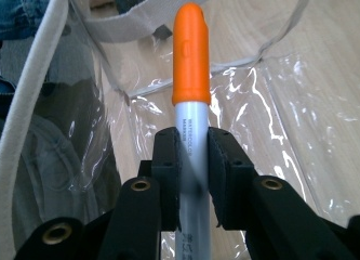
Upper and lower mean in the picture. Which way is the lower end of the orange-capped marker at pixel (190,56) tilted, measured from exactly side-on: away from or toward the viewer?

Toward.

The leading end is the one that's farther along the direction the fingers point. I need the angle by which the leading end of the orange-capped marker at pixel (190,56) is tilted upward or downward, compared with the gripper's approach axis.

60 degrees up.

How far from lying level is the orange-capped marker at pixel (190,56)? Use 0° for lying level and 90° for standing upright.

2 degrees.

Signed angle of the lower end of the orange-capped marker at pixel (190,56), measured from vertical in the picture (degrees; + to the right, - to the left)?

0

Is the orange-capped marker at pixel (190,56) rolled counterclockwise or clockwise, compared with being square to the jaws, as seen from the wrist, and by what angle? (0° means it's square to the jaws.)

1 degree CW.

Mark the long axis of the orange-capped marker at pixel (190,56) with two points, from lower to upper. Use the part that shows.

(191,104) and (190,3)

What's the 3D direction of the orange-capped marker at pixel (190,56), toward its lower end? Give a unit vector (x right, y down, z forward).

[-0.01, 0.98, -0.20]

